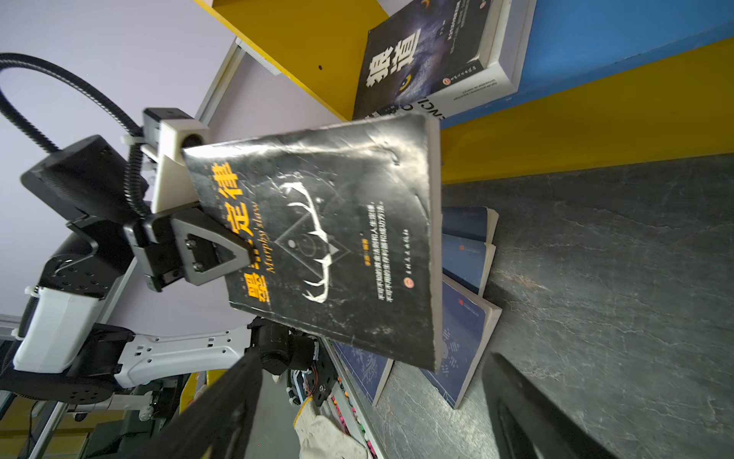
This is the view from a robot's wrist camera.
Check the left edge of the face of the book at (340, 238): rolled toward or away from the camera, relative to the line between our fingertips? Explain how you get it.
Normal (right, down, forward): (-0.47, 0.32, -0.82)
Line between the fingertips: (1.00, 0.00, 0.00)
Result: Away from the camera.
